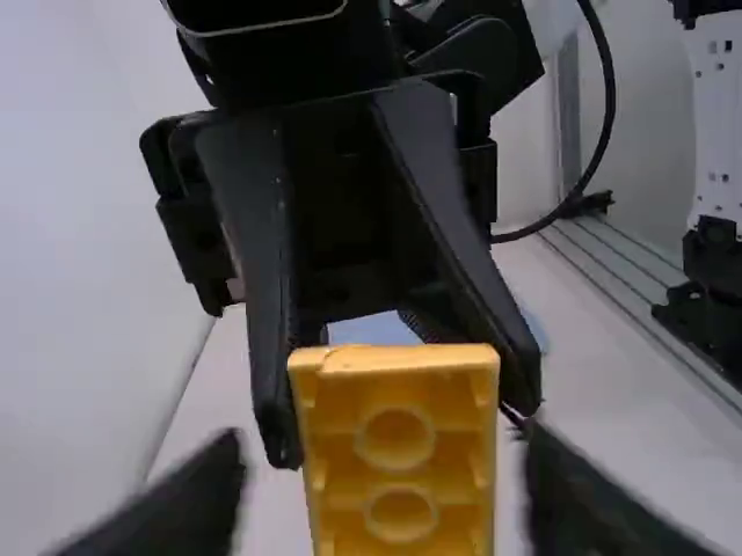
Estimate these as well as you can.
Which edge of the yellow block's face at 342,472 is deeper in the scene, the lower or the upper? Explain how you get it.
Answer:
Normal (right, down, forward): x=-0.02, y=0.26, z=-0.96
Result: the lower edge
